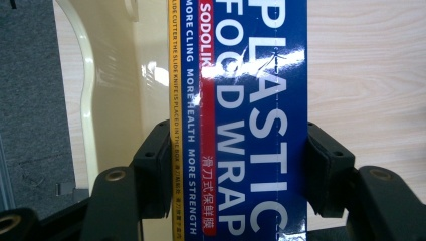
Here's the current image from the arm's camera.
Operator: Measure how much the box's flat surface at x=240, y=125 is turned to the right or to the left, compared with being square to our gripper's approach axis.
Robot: Right by 2 deg.
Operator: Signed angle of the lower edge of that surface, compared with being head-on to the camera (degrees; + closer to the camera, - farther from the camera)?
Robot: -2
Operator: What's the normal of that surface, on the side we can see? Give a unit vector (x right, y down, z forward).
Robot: (0.03, 0.02, -1.00)
